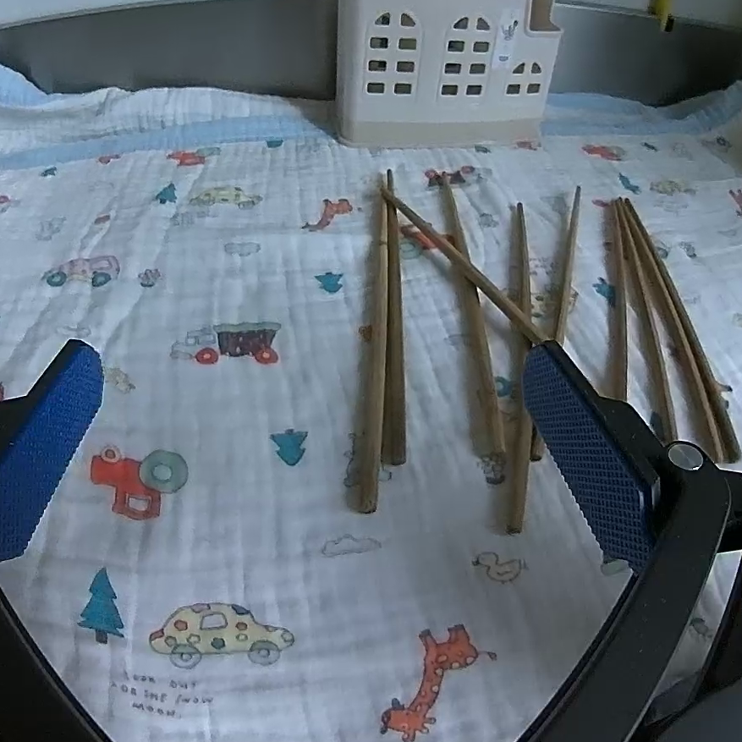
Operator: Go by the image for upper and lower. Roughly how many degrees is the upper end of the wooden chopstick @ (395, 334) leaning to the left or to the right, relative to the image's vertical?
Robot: 0°
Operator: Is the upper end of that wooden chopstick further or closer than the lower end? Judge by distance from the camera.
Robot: further
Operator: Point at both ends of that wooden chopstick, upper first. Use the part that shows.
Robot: (392, 201) and (394, 465)
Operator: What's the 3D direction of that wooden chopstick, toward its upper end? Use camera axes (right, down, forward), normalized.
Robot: [0.03, -0.80, 0.60]
